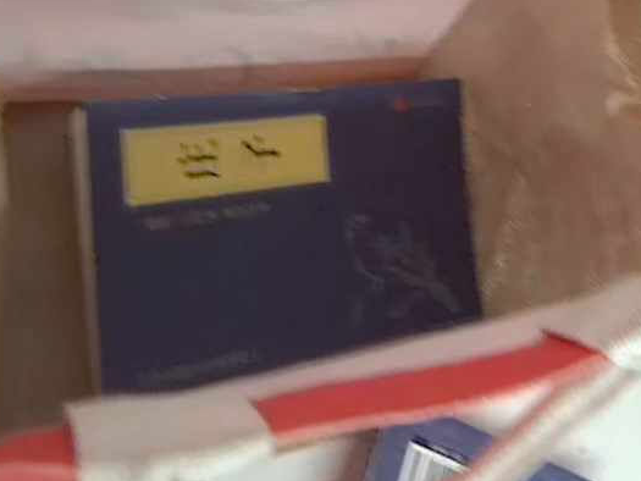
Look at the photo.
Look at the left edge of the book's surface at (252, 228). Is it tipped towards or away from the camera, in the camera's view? Towards
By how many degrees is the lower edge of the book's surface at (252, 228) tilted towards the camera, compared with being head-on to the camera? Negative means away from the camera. 5
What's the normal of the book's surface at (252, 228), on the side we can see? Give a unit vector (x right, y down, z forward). (0.37, -0.08, -0.93)
